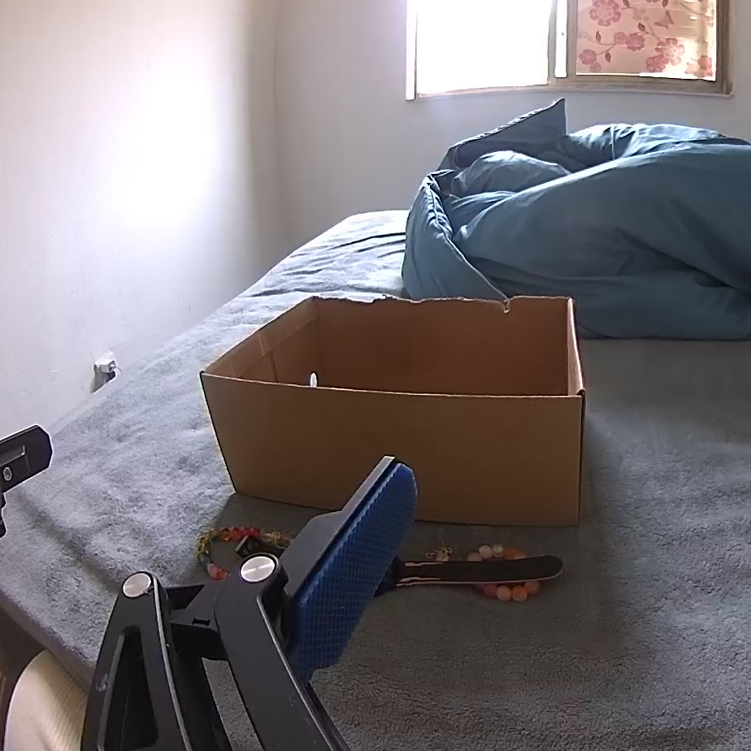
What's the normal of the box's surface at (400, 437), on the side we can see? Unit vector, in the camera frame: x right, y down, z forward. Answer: (-0.34, 0.44, -0.83)
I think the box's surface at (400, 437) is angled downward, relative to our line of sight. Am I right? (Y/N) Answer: Y
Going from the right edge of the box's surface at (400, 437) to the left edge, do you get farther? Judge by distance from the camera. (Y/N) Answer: Y
